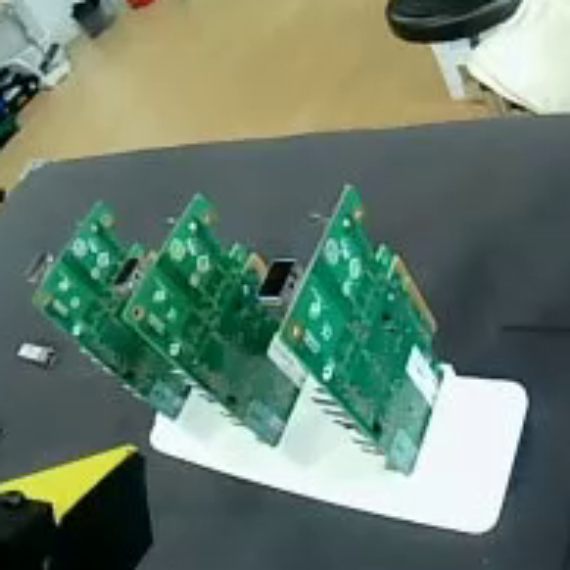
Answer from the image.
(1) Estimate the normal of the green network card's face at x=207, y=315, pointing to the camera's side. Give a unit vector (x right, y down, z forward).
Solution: (0.76, 0.06, -0.65)
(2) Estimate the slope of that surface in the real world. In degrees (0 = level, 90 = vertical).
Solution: 89 deg
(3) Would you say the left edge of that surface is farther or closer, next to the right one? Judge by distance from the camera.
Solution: closer
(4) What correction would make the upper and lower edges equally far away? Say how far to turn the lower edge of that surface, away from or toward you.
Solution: turn it toward me by 8 deg
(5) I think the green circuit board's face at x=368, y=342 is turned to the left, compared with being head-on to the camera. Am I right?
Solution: nope
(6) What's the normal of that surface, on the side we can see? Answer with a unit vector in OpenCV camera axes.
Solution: (0.77, 0.09, -0.63)
